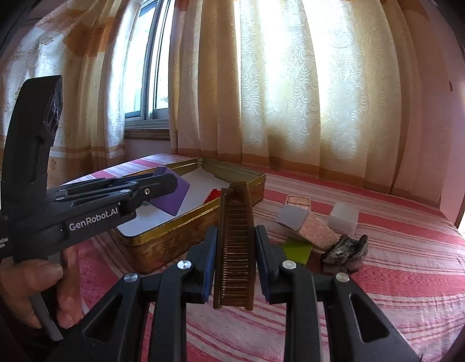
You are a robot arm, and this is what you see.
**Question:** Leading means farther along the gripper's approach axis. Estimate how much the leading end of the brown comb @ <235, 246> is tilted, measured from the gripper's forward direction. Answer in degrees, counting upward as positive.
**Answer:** 28

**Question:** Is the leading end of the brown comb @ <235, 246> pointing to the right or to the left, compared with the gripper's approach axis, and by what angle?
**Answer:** 0°.

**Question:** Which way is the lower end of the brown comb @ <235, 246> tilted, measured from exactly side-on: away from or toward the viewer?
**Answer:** Toward.

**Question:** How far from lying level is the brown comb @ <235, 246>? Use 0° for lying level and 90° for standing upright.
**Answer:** 21°.

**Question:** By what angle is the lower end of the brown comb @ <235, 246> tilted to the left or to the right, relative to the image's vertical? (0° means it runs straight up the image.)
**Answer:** 0°.

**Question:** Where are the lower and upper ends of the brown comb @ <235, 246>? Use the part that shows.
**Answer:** <236, 310> and <235, 180>

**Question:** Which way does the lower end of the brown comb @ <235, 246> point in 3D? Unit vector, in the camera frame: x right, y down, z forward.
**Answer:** x=-0.01, y=0.66, z=-0.75

